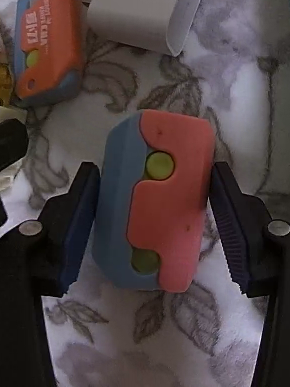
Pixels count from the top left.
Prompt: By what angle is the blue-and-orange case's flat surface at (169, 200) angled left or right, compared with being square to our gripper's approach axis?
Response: right by 7 degrees

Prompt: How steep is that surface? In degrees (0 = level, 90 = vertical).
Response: 23 degrees

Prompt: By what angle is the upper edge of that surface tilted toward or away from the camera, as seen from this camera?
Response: toward the camera by 3 degrees

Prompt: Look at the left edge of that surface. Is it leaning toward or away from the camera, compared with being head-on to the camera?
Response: toward the camera

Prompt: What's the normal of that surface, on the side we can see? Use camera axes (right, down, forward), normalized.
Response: [0.09, 0.03, -1.00]

